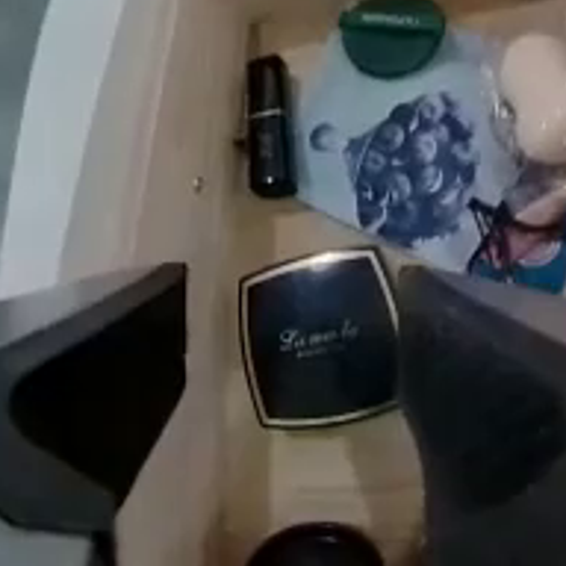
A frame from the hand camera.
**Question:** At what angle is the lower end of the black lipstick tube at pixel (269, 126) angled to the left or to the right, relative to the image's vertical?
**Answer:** to the right by 2 degrees

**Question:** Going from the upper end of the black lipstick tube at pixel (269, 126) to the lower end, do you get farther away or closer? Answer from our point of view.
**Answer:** closer

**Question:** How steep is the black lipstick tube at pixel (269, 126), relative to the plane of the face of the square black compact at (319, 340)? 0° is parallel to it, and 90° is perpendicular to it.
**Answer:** 1 degree

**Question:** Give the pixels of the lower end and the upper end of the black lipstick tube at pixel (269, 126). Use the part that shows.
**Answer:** (272, 199) and (266, 54)

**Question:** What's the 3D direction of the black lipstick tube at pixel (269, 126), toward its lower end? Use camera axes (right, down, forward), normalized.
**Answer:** [0.05, 0.99, -0.10]

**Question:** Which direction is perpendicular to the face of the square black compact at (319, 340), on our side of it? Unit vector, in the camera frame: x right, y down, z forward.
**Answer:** [-0.31, -0.10, -0.94]

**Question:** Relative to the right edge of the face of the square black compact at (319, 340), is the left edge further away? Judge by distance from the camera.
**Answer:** yes

